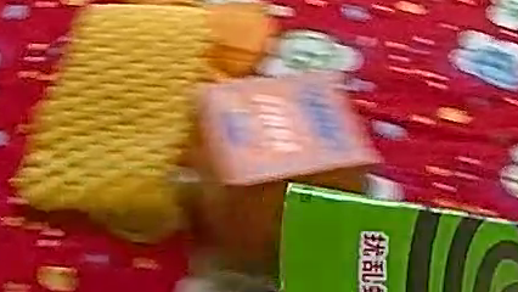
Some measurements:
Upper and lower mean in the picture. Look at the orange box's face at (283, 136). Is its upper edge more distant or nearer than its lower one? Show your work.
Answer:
Normal (right, down, forward): (0.08, -0.66, -0.75)
Result: More distant.
